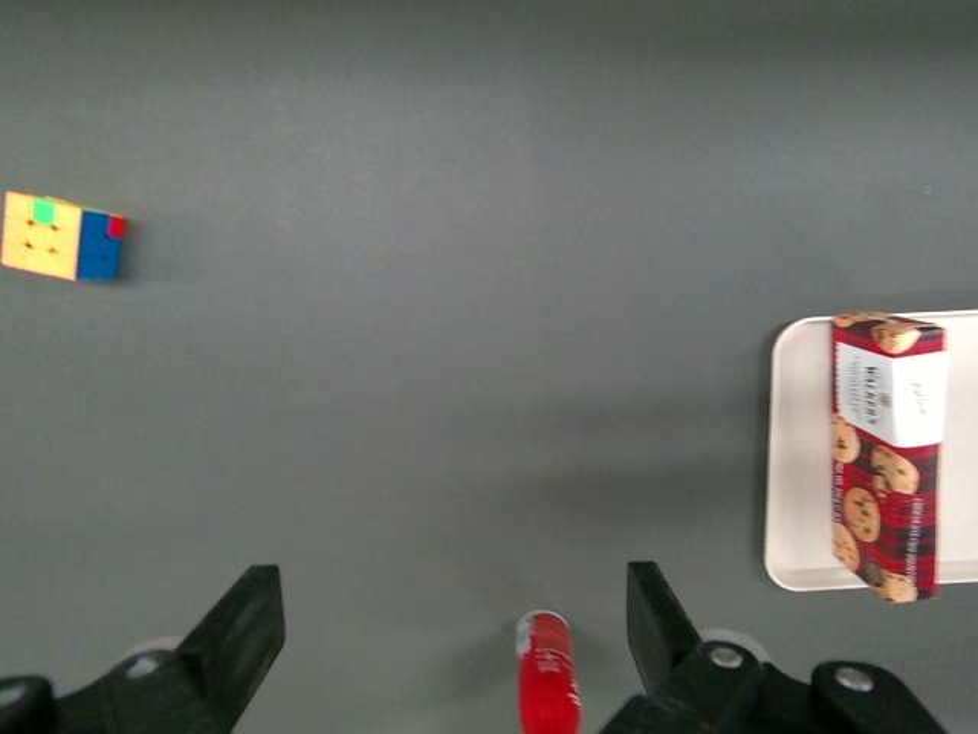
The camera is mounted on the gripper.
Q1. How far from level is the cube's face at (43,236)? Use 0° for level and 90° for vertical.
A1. 3 deg

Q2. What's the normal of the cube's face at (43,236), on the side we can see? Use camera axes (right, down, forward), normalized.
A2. [0.02, 0.21, -0.98]

